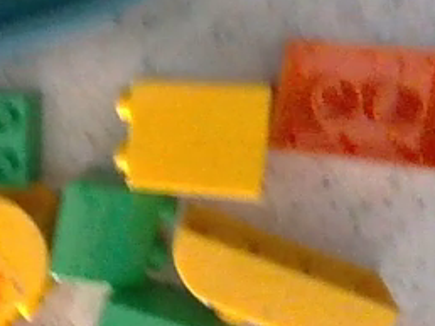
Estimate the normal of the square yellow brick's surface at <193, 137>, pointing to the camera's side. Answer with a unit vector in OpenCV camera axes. [-0.04, 0.20, -0.98]
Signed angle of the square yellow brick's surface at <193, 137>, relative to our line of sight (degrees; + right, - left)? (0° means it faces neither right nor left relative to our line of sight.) -4
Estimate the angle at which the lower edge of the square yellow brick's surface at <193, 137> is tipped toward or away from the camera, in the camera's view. 10° away.
